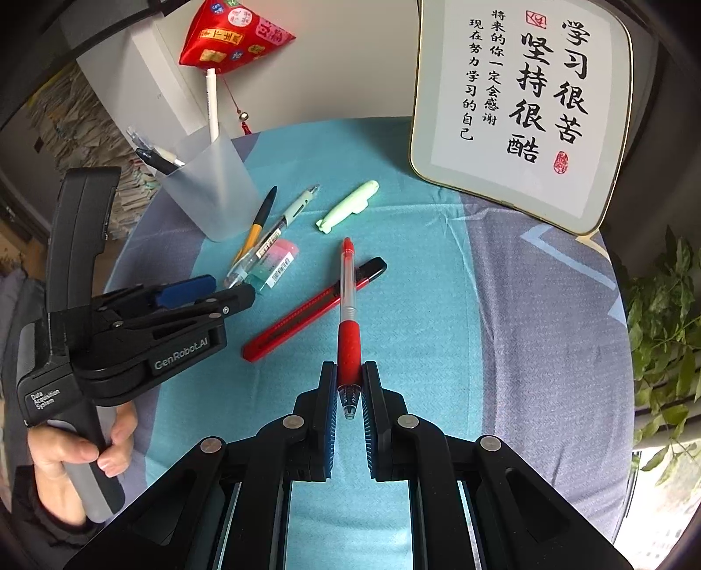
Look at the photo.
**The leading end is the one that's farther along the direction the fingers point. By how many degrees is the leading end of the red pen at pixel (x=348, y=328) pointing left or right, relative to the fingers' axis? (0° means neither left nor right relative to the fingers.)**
left by 1 degree

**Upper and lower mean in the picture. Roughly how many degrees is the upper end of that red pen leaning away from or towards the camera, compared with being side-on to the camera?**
away from the camera by 49 degrees

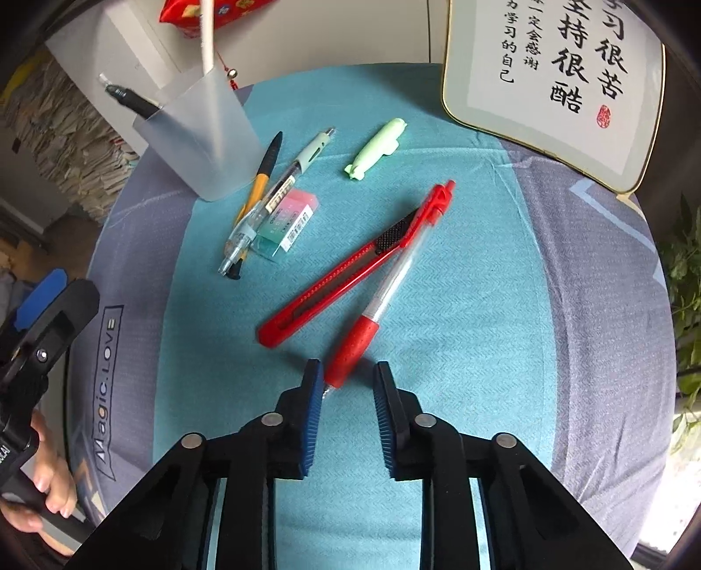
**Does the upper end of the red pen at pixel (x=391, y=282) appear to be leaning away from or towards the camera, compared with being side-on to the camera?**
away from the camera

